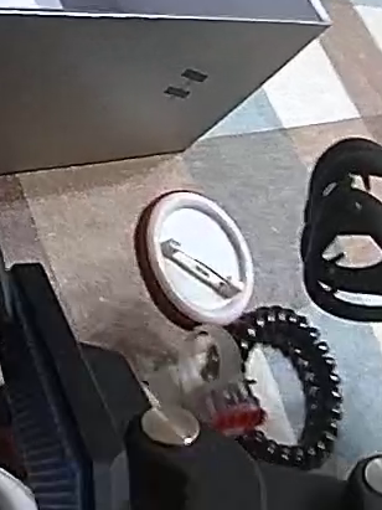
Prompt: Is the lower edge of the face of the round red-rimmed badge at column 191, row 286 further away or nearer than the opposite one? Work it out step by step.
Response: Normal (right, down, forward): (0.67, -0.36, -0.64)
Result: nearer

